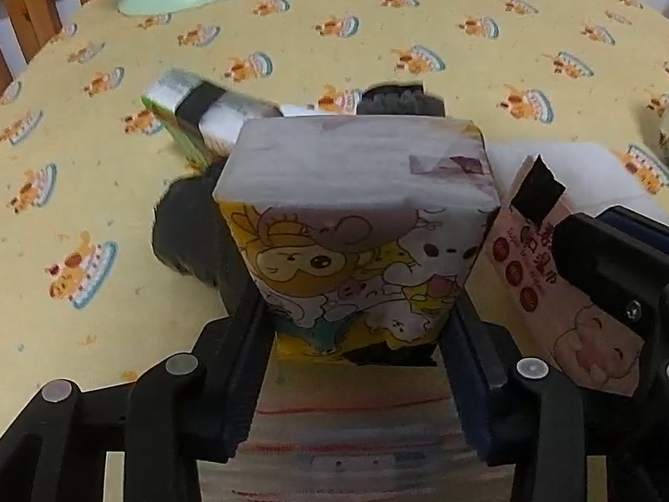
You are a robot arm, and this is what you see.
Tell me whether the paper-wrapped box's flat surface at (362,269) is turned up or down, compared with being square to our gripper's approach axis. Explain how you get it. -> Normal (right, down, forward): x=-0.02, y=0.77, z=-0.64
Fingers: x=0.03, y=-0.44, z=0.90
Result: down
